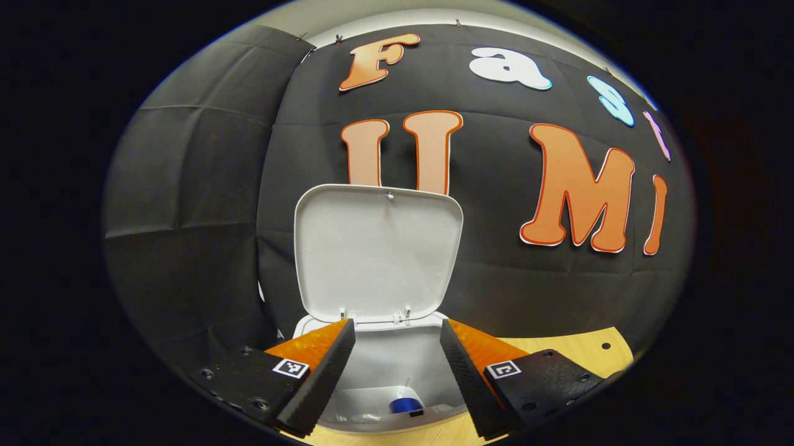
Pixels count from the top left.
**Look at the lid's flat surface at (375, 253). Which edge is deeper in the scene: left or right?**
right

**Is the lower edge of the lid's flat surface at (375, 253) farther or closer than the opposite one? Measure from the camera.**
farther

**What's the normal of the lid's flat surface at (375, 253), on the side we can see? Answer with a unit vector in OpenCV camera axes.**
(0.30, 0.24, -0.92)

